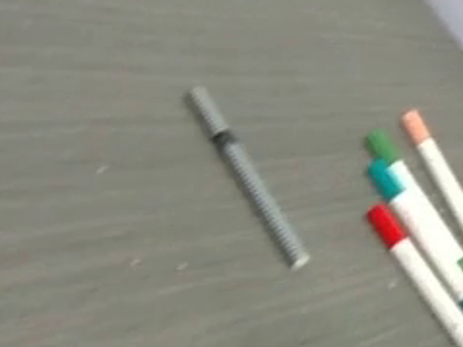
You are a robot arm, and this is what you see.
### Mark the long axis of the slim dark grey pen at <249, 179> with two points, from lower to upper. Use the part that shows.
<303, 266> and <192, 88>

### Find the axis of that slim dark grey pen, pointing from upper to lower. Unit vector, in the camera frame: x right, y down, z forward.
[0.42, 0.77, -0.48]

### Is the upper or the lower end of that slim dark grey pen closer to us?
Lower

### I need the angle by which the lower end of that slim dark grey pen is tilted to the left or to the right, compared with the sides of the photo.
32° right

